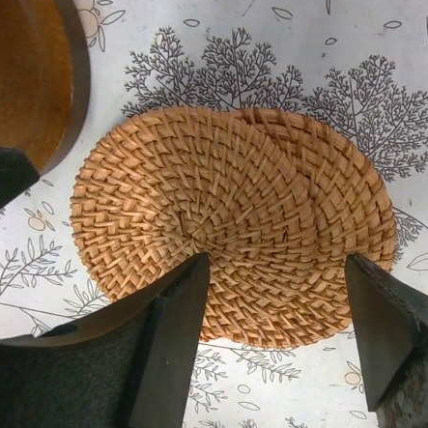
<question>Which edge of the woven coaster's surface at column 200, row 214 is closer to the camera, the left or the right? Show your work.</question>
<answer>Normal (right, down, forward): (-0.26, 0.35, -0.90)
Result: the right edge</answer>
